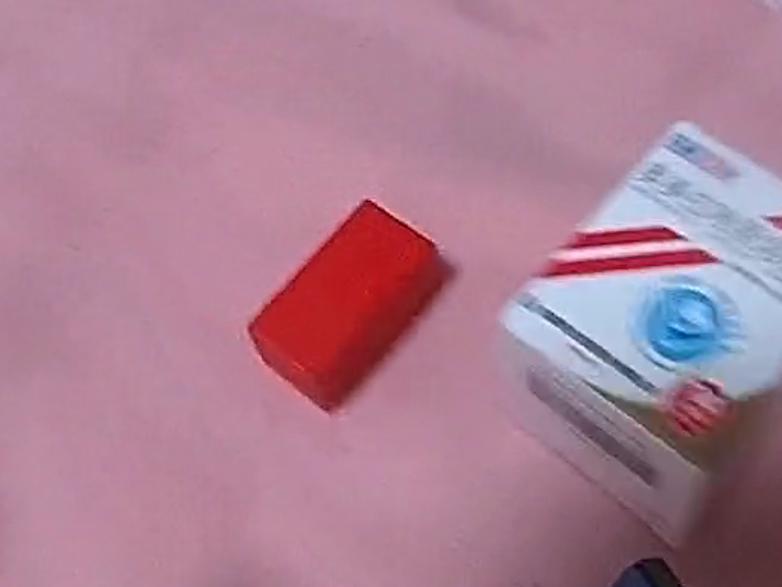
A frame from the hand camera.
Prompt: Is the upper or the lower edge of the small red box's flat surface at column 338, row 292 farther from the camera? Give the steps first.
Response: Normal (right, down, forward): x=-0.05, y=-0.41, z=-0.91
Result: The upper edge.

